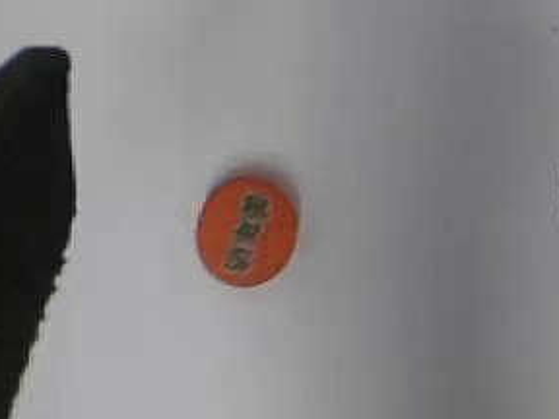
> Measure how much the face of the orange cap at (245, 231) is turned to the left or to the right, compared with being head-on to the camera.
To the right by 3 degrees
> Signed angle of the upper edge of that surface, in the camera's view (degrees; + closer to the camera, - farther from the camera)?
2
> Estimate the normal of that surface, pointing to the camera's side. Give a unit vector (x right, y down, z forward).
x=0.08, y=0.02, z=-1.00
